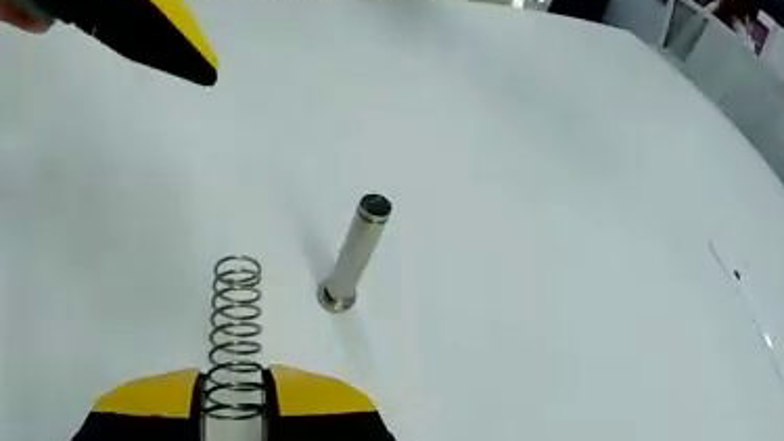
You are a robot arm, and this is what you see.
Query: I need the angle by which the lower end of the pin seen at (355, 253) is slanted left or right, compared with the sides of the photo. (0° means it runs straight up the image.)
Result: 24 deg left
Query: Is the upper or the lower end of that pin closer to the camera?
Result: the upper end
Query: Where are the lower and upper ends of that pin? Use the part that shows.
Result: (329, 310) and (380, 195)
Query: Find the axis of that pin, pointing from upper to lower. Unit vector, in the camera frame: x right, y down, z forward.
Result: [-0.31, 0.64, 0.70]
